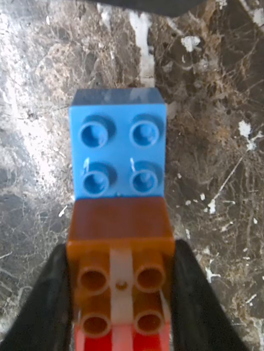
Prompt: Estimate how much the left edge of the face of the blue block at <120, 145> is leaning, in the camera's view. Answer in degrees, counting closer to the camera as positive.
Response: 2

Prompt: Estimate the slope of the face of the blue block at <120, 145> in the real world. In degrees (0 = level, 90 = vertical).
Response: 4 degrees

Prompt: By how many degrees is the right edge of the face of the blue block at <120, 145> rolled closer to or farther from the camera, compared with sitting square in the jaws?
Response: 3 degrees farther

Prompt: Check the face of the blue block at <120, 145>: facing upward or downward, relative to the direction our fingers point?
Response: up

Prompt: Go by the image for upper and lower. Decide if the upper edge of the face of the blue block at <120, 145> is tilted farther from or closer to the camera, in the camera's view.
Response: closer

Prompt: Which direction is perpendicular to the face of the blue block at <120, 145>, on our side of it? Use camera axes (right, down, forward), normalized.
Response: x=0.07, y=0.48, z=-0.87

